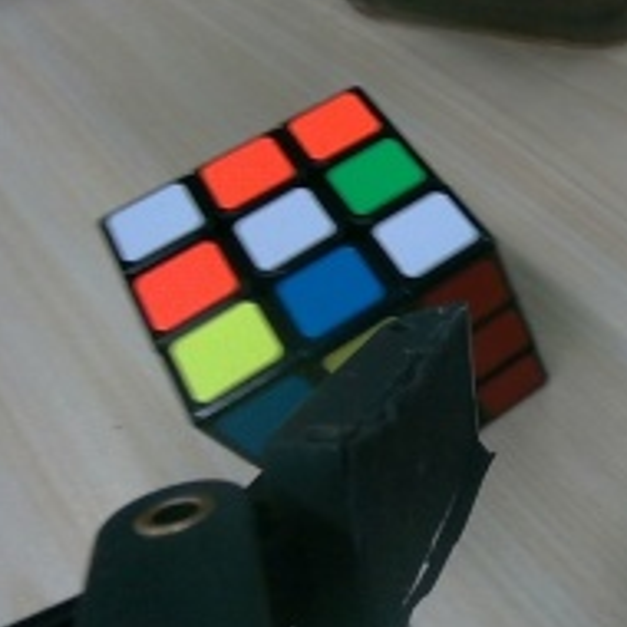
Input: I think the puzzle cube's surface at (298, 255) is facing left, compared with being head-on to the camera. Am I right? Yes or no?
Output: Yes.
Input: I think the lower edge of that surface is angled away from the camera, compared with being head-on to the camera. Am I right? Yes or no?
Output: No.
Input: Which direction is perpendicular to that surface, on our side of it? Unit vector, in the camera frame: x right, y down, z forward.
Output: (-0.42, -0.51, -0.75)
